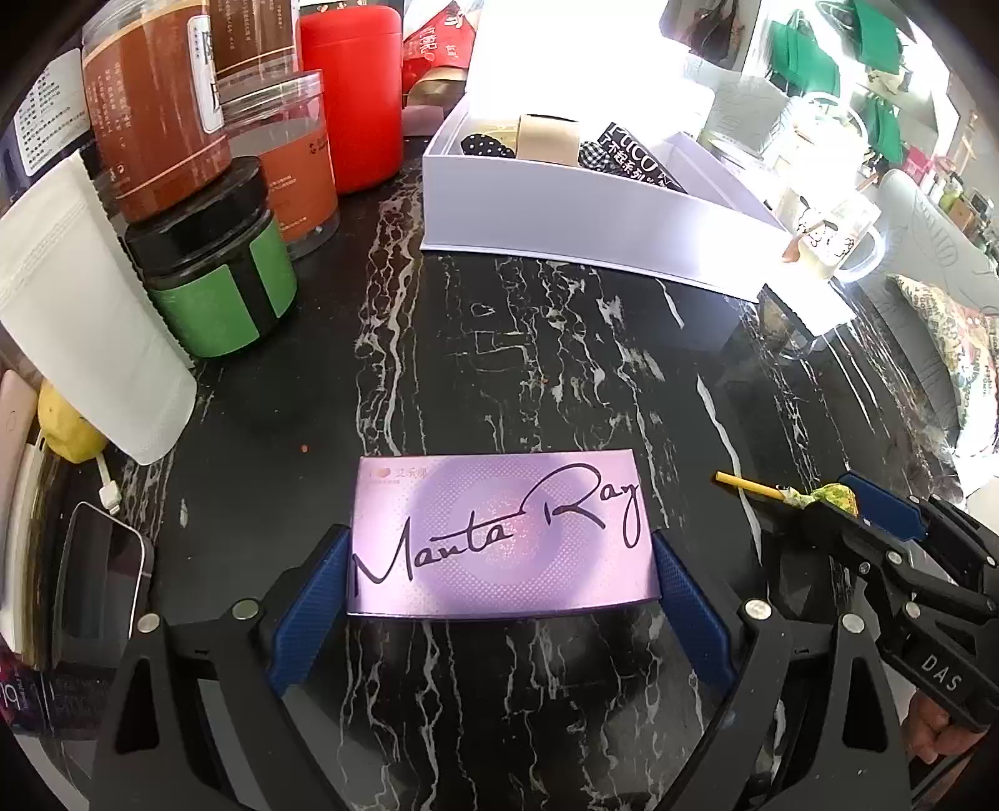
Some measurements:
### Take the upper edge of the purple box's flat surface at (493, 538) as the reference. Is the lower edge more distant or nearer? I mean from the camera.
nearer

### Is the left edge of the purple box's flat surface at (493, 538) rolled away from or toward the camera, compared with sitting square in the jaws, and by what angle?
0 deg

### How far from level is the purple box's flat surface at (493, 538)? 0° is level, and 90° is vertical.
4 deg

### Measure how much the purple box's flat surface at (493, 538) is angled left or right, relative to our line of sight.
0 deg

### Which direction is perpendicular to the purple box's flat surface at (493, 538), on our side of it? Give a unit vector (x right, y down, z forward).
[0.02, -0.56, -0.83]

